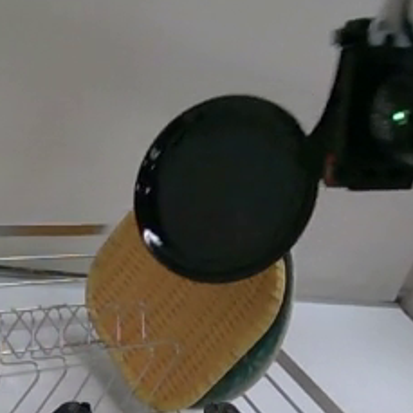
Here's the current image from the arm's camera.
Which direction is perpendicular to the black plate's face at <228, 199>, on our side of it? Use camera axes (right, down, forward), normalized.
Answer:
x=-0.30, y=-0.29, z=-0.91
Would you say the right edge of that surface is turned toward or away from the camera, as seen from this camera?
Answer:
toward the camera
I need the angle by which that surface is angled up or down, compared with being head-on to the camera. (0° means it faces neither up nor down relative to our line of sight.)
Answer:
18° up
